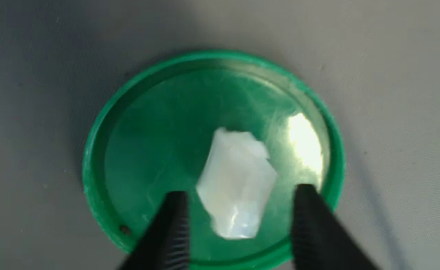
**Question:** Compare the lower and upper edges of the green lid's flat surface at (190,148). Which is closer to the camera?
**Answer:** the upper edge

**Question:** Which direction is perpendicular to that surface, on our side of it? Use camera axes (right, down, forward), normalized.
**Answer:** [0.05, 0.45, -0.89]

